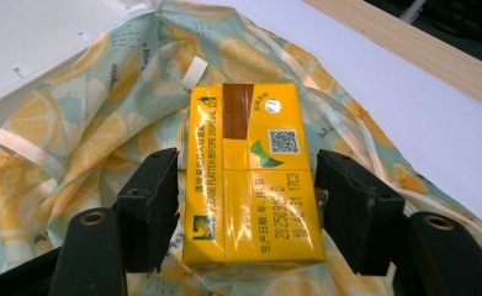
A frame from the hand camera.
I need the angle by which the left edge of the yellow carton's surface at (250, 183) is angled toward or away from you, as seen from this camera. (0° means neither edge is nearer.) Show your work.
Normal (right, down, forward): [0.04, -0.40, -0.92]
Result: 4° toward me

